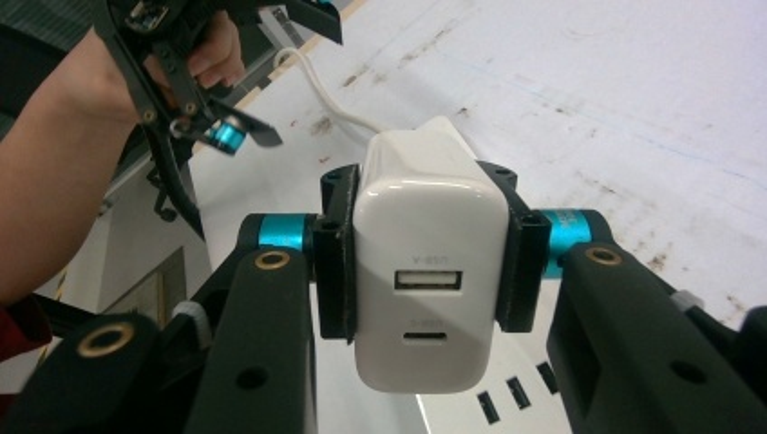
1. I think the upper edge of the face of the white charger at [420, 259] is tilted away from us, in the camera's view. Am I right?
No.
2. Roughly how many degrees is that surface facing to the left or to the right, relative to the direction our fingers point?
Left by 1°.
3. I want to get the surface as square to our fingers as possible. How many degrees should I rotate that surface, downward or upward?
Turn it up by 2°.
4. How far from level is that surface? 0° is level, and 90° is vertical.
61°.
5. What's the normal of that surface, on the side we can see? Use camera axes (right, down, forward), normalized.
[0.00, 0.34, -0.94]
